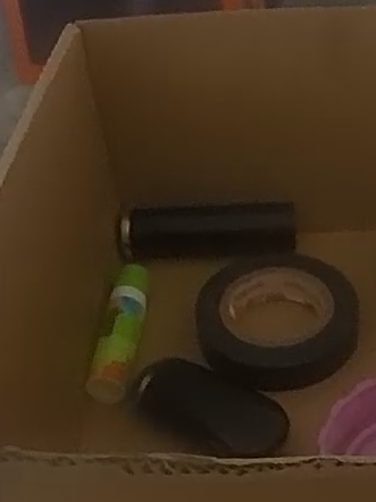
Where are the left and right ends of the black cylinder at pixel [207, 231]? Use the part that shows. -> [117, 233] and [297, 229]
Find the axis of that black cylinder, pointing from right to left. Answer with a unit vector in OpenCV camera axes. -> x=-0.99, y=0.02, z=0.11
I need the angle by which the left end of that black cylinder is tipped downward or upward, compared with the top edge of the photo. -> 1 degree downward
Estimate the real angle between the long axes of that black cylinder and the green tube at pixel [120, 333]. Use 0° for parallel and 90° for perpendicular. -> 86 degrees
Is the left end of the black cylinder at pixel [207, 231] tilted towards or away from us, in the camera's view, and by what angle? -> 5 degrees away from us
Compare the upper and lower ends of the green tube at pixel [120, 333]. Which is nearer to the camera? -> the lower end
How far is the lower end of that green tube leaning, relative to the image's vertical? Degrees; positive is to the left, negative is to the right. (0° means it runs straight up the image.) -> 14
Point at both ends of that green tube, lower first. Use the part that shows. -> [103, 403] and [137, 263]
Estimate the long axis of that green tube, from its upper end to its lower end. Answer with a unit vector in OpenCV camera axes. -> x=-0.13, y=0.67, z=-0.73
